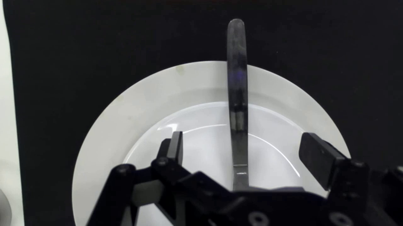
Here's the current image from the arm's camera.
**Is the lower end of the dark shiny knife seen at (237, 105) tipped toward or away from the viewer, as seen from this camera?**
Away from the viewer

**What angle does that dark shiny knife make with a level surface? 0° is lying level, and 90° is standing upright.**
4°

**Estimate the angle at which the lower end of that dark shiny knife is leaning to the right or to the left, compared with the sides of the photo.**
2° to the right

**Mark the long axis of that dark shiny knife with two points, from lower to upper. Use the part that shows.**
(240, 190) and (235, 19)

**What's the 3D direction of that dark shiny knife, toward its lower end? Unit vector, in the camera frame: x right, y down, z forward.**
x=0.07, y=0.96, z=0.26

